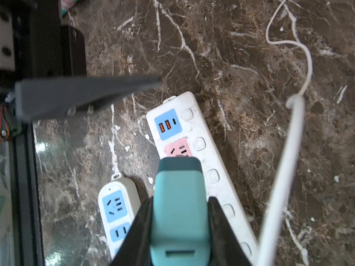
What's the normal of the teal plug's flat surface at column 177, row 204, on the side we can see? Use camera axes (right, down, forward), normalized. [-0.01, -0.76, -0.65]
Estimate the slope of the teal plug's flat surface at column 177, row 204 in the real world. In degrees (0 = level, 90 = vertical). 48 degrees
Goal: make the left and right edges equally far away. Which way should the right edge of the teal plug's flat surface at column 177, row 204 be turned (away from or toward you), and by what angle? turn it 1 degree away from me
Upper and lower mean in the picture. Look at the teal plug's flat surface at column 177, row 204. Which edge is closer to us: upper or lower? lower
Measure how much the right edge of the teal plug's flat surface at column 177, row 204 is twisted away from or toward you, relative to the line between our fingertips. 0 degrees
